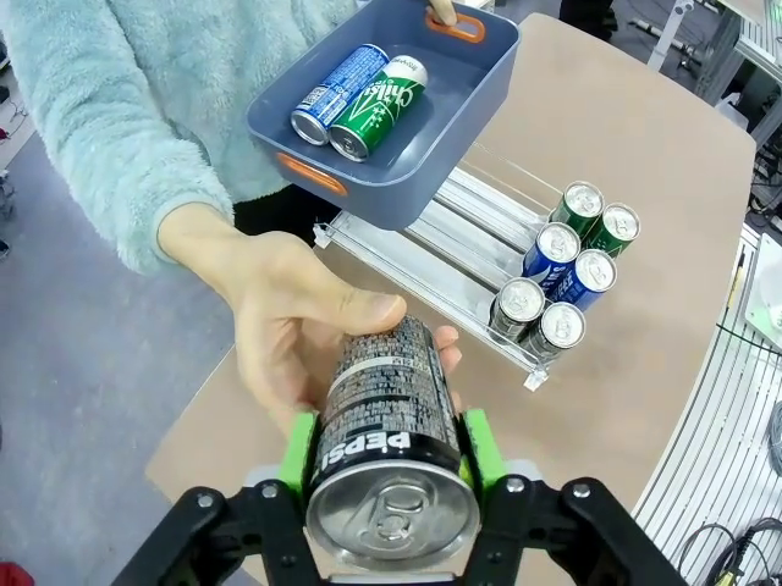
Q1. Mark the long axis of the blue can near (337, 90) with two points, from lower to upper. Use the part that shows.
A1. (297, 134) and (378, 47)

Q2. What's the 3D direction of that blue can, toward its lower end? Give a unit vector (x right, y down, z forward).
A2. [-0.52, 0.82, -0.25]

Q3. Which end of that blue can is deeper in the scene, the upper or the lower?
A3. upper

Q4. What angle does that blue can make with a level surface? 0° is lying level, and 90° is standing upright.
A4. 1°

